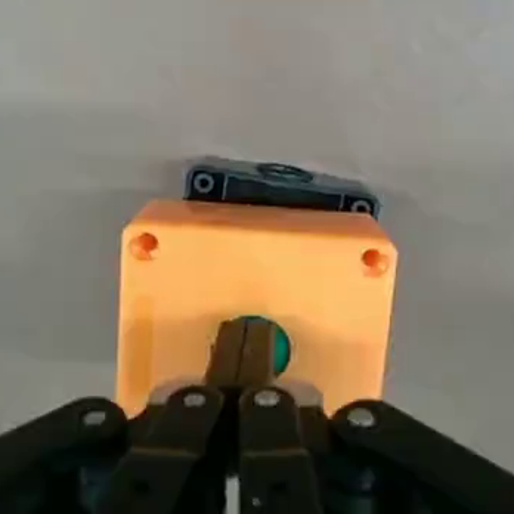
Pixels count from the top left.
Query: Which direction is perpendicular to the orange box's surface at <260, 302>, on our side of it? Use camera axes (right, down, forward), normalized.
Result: (-0.01, 0.24, -0.97)
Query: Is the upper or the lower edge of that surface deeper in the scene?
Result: The lower edge
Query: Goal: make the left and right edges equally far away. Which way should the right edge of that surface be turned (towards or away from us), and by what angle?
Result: 0 deg
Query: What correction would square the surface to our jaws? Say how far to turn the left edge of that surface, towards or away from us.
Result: Turn it 3 deg away from us
